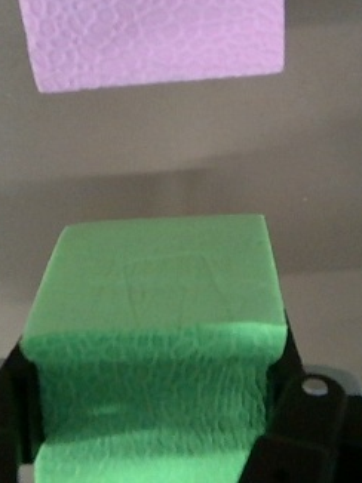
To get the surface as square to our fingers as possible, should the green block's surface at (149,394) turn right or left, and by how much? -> turn it left by 1 deg
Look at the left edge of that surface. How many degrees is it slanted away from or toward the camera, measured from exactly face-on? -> away by 3 deg
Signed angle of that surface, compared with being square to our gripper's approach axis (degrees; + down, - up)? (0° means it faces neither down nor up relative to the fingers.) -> 8
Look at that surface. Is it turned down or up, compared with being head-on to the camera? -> down
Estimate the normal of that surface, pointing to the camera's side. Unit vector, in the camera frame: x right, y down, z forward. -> [0.00, 0.40, -0.92]
